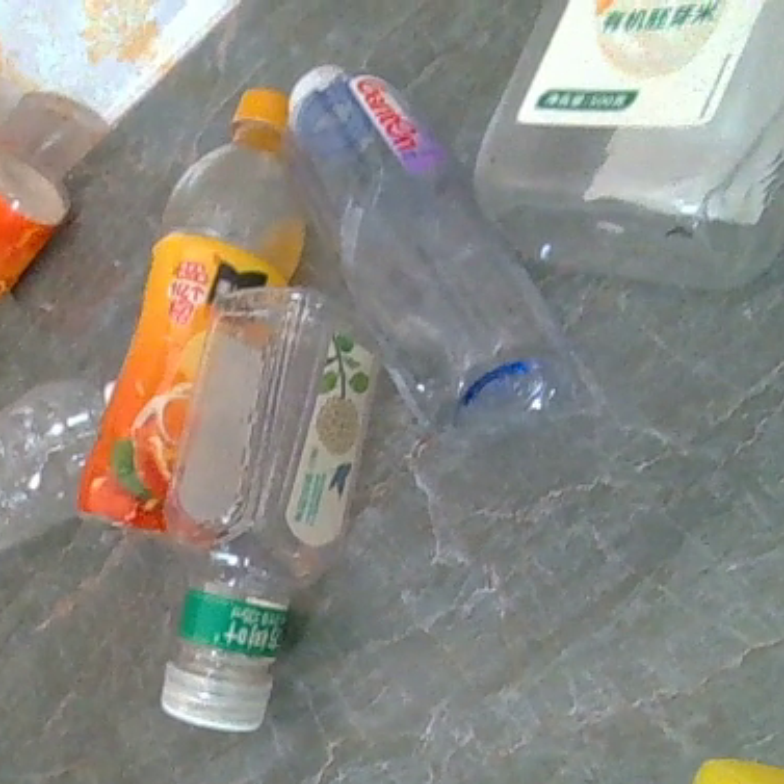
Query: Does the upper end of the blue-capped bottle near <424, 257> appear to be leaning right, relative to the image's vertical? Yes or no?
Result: No
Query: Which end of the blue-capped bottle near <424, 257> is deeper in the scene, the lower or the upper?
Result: Upper
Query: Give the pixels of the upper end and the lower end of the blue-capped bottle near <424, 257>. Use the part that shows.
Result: <315, 68> and <526, 434>
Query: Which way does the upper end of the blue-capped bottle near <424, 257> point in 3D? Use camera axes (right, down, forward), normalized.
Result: (-0.37, -0.75, 0.55)
